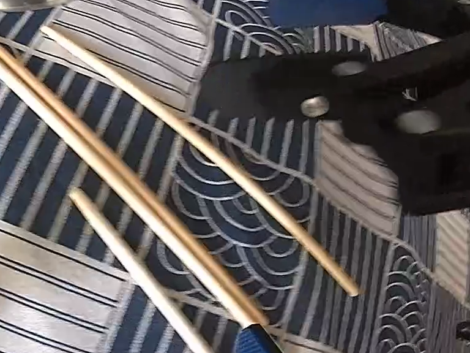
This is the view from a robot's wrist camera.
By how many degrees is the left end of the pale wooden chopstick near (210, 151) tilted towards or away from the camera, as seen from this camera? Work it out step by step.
Ends: left (42, 27); right (358, 295)
Axis, right to left (right, down, forward): [-0.74, -0.63, -0.24]
Result: towards the camera by 12 degrees
